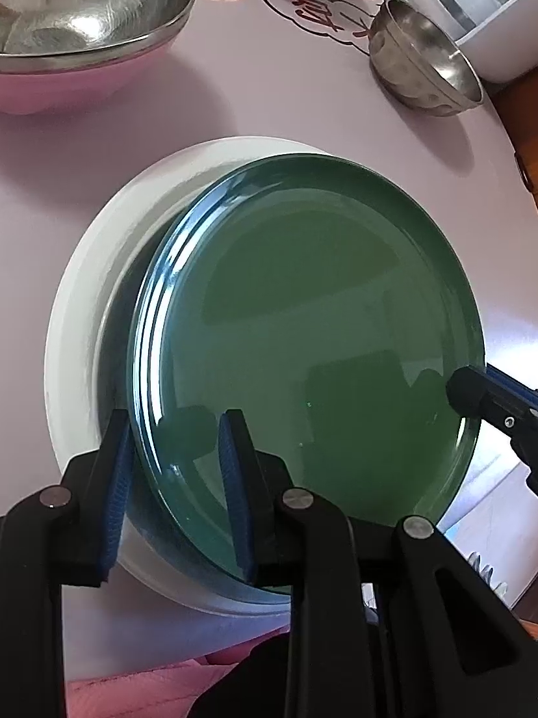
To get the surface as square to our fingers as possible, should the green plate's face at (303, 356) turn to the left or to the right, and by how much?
turn it left by 11 degrees

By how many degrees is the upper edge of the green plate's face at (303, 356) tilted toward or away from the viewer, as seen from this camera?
away by 8 degrees

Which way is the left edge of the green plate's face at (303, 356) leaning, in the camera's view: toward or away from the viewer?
toward

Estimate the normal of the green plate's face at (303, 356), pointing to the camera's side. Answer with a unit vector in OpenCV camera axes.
[0.41, -0.11, -0.90]

